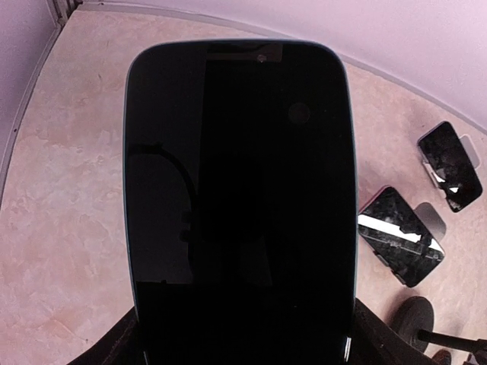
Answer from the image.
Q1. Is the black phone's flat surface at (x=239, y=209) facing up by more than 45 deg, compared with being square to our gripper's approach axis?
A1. no

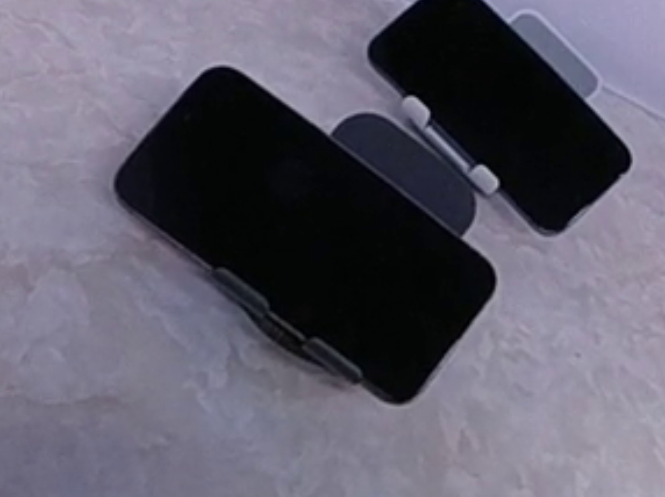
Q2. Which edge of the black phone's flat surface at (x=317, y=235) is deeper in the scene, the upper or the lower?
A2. upper

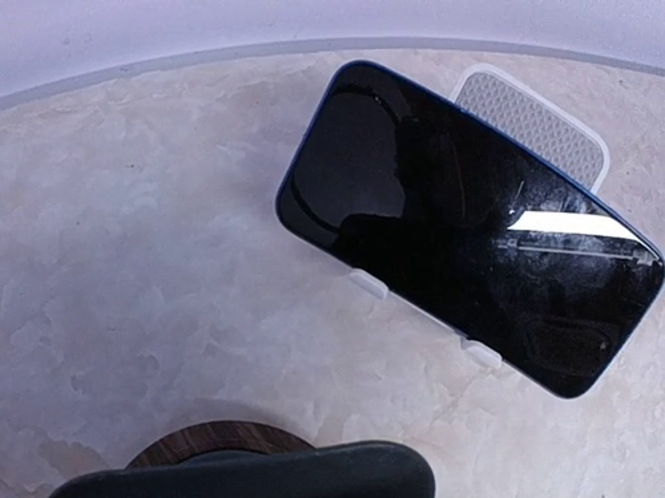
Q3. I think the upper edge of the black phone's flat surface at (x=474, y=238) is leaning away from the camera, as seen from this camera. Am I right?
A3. no

